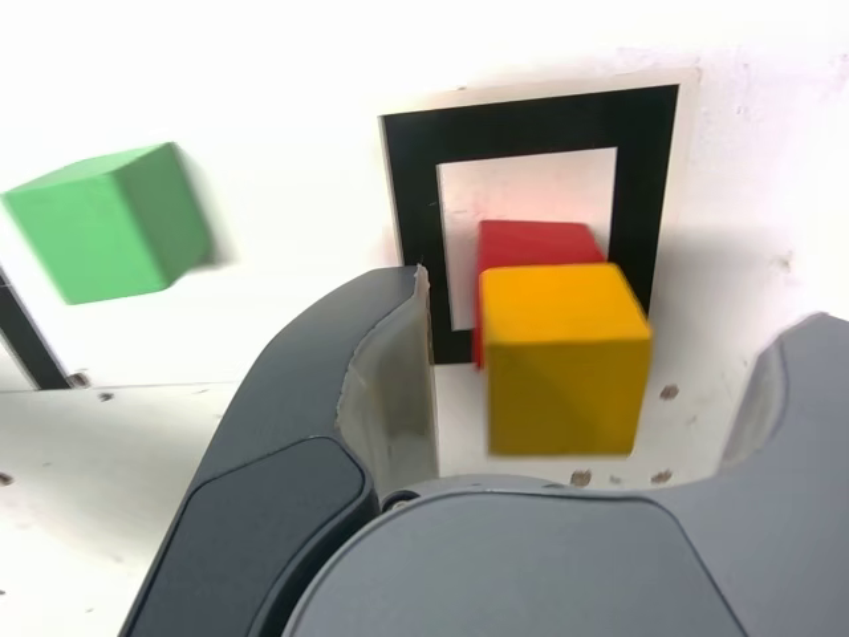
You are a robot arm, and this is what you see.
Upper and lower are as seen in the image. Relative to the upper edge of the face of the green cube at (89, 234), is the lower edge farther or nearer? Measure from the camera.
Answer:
Farther
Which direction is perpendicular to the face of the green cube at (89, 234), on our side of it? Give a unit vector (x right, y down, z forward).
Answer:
(-0.04, 0.51, -0.86)
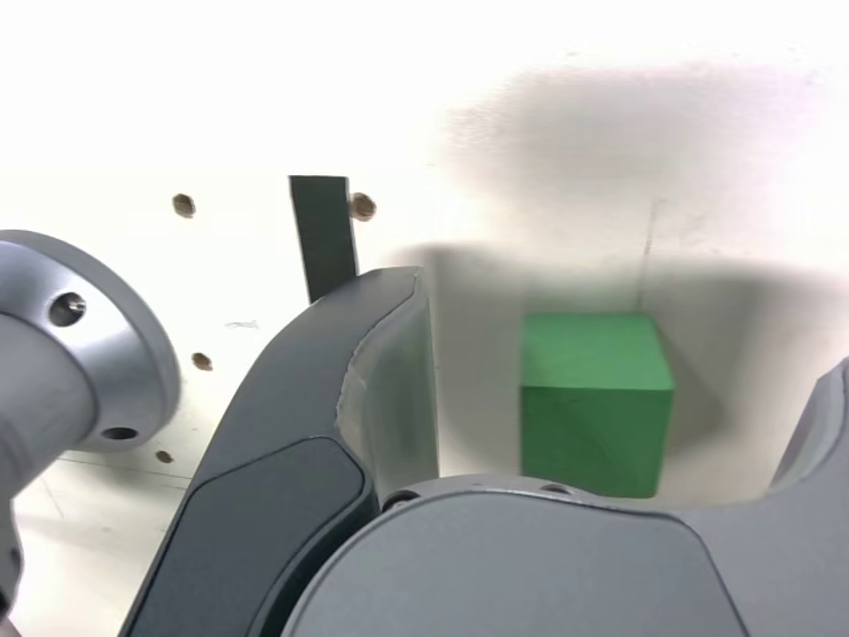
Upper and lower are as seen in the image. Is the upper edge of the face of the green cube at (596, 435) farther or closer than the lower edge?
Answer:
Closer
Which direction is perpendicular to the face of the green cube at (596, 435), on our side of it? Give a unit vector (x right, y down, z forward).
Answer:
(-0.18, 0.46, -0.87)
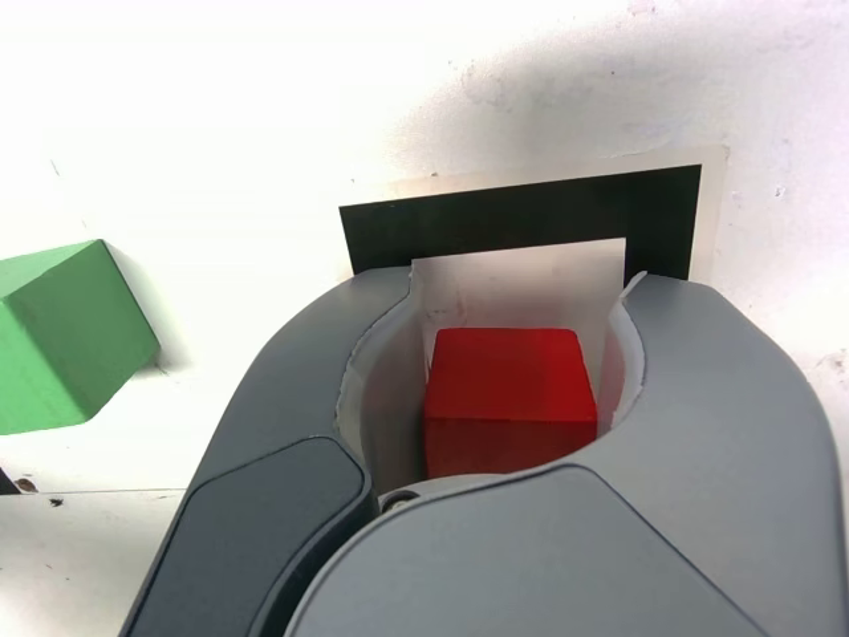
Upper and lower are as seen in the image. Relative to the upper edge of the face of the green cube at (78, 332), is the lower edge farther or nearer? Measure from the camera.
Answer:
Nearer
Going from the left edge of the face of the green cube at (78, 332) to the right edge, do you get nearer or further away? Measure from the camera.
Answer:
Further away
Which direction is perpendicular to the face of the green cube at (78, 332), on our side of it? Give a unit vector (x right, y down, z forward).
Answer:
(0.98, -0.14, -0.16)
